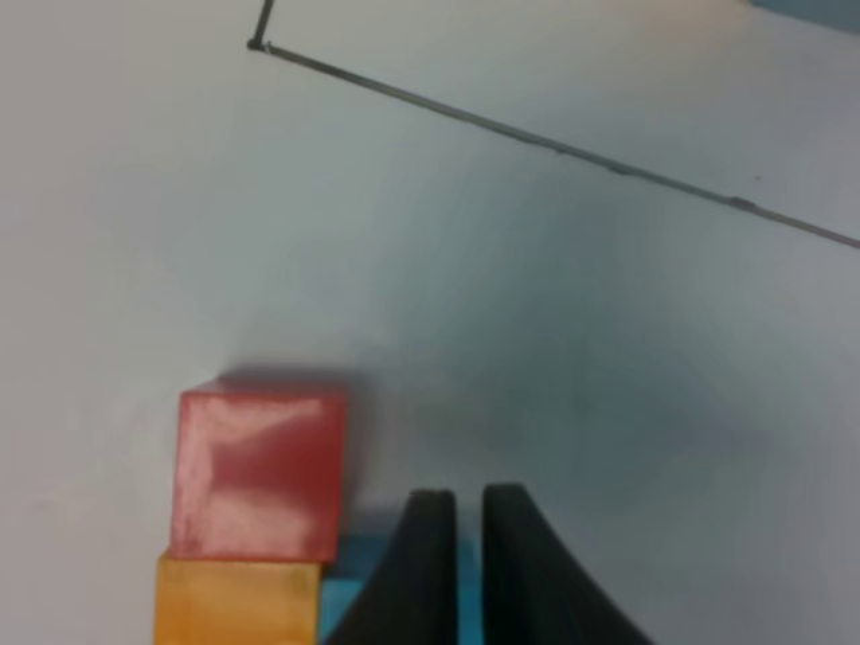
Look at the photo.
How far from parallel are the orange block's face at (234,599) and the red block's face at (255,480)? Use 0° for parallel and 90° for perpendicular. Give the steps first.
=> Normal (right, down, forward): x=0.07, y=0.02, z=-1.00
Other normal: x=0.08, y=0.00, z=-1.00
Result: 1°
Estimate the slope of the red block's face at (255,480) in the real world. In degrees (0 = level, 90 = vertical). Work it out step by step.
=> Normal (right, down, forward): x=0.08, y=0.00, z=-1.00
Up: x=0.06, y=0.06, z=-1.00
Result: 3°
